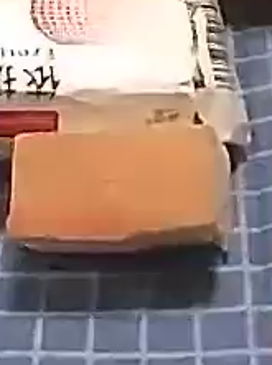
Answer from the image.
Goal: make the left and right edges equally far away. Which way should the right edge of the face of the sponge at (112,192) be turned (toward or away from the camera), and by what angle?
Turn it 5° away from the camera.

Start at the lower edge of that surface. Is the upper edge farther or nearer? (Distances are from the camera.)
Farther.

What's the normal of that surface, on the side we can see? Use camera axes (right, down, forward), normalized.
(-0.07, -0.31, -0.95)

